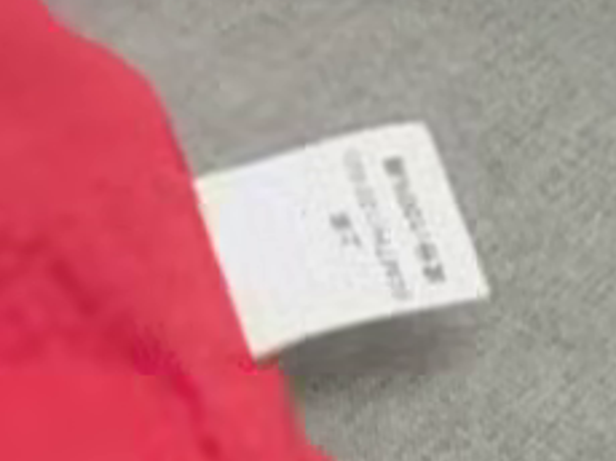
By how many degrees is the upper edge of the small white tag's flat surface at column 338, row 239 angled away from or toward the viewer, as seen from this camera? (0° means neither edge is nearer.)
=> 29° away
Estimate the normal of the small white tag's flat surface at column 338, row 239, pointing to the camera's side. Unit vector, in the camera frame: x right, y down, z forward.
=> x=-0.05, y=-0.48, z=-0.87
